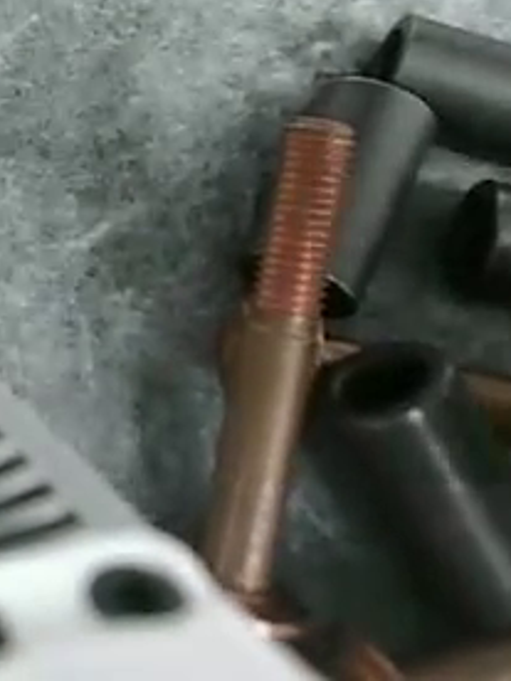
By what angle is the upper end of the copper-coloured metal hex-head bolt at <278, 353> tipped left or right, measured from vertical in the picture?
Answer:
Right by 12°.
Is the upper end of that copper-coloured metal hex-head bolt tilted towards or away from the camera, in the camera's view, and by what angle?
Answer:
Away from the camera by 3°.
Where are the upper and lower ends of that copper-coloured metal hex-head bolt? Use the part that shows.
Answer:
<329, 120> and <224, 596>
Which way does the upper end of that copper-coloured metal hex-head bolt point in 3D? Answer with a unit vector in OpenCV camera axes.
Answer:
x=0.24, y=-0.97, z=0.06
